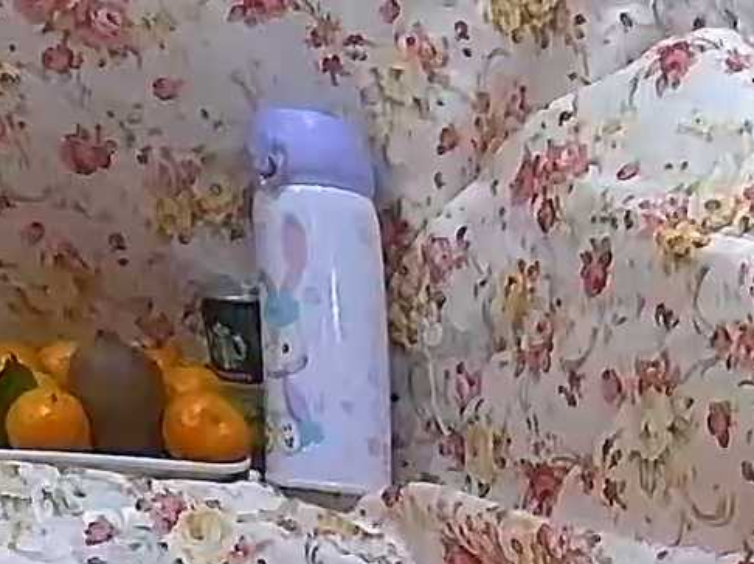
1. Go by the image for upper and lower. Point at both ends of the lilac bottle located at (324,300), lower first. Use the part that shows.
(328,493) and (305,109)
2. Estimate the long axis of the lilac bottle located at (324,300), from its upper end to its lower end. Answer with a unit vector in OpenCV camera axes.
[-0.03, 0.99, -0.17]
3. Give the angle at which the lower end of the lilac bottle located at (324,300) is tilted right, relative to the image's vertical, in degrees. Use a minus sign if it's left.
3
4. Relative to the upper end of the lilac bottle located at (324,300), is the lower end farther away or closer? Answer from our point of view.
Closer
